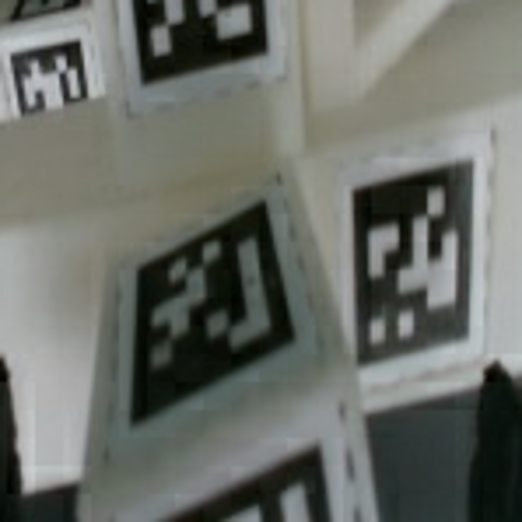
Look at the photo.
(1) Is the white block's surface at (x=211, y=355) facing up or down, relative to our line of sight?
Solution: Up
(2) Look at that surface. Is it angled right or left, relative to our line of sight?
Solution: Left
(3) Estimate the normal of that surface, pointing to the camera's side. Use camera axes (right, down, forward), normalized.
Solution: x=-0.25, y=-0.82, z=-0.51
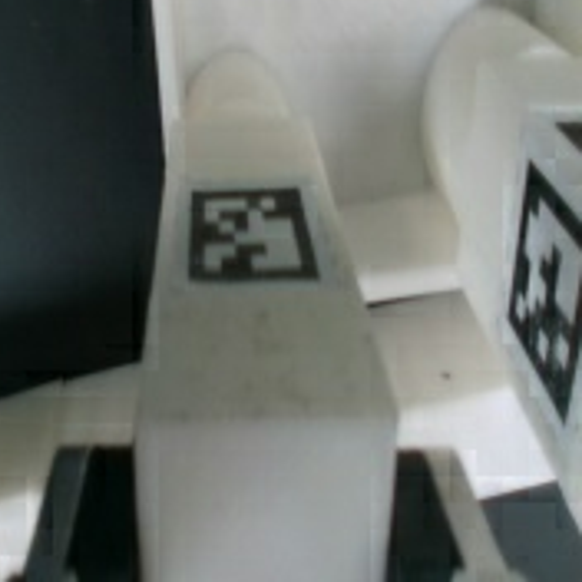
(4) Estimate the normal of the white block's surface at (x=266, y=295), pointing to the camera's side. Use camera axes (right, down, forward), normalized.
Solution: x=0.06, y=-0.84, z=-0.54
